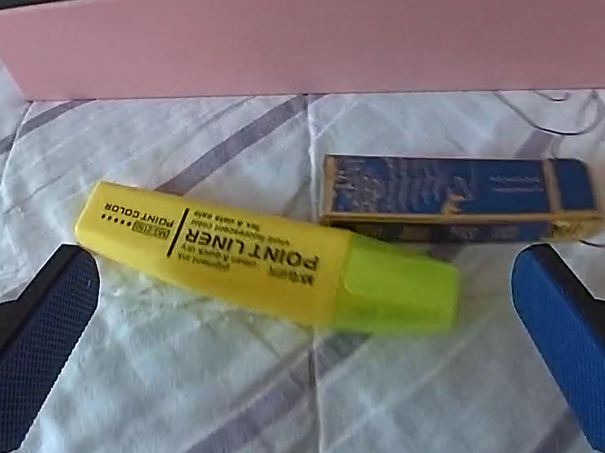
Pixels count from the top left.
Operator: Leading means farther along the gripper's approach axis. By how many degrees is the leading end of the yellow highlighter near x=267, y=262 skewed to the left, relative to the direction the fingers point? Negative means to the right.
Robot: 74
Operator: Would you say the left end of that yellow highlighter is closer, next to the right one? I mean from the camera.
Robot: No.
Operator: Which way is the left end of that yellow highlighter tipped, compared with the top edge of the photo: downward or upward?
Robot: Up.
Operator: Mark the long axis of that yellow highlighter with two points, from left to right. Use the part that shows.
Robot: x=81, y=206 and x=457, y=302
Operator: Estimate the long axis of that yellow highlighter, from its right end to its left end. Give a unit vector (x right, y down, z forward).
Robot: [-0.96, -0.22, 0.17]
